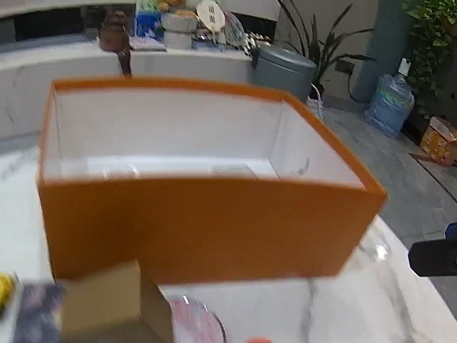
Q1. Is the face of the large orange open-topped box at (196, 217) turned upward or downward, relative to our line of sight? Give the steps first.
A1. Normal (right, down, forward): [0.31, 0.56, -0.77]
Result: down

